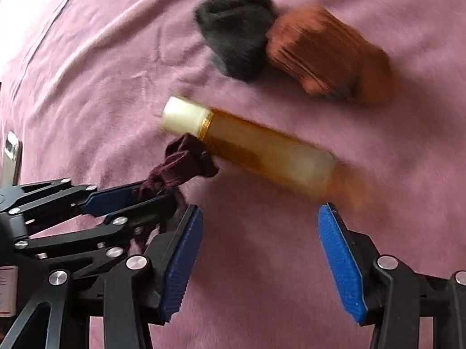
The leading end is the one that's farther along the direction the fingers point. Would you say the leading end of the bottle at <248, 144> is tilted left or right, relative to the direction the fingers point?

left

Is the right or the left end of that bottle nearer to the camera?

right

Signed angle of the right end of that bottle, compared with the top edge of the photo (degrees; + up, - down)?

-24

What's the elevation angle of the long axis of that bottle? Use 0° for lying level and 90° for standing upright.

0°

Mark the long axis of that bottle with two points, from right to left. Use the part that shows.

<332, 182> and <165, 106>

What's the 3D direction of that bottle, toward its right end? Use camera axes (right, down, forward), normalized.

x=0.82, y=0.42, z=-0.39

